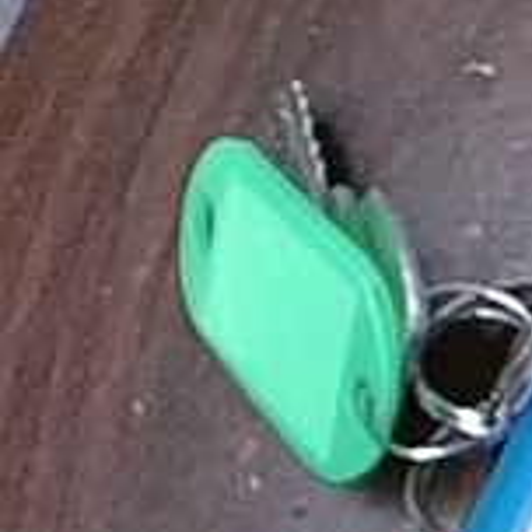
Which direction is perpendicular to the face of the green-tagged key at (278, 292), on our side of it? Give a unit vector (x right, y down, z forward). [-0.82, -0.16, -0.55]
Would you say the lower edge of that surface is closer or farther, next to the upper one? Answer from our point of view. Closer.
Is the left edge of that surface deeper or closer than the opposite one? Deeper.
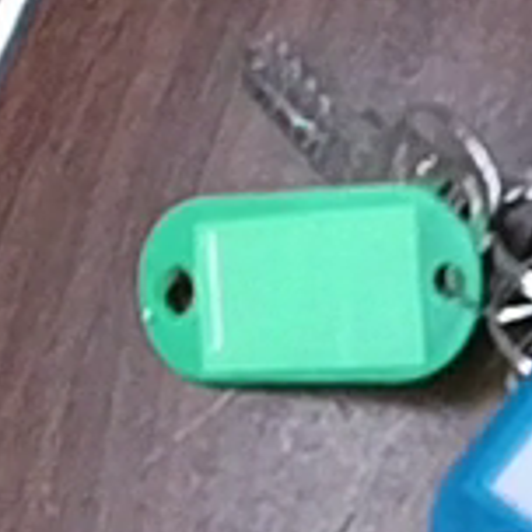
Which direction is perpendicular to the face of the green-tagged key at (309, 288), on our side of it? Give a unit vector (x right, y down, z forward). [-0.47, 0.01, -0.88]
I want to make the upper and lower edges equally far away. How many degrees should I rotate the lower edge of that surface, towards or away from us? Turn it towards us by 2 degrees.
